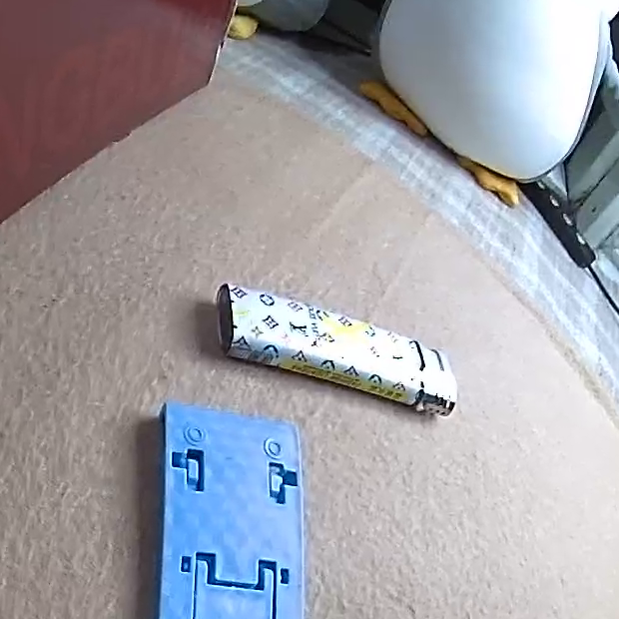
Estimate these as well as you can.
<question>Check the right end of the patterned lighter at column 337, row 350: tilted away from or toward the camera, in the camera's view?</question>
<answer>away from the camera</answer>
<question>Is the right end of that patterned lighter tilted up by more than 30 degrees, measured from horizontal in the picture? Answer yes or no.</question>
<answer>no</answer>
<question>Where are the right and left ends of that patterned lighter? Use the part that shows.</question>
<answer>column 458, row 394 and column 212, row 315</answer>
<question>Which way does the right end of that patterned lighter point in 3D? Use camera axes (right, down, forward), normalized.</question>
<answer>[0.88, 0.23, 0.42]</answer>
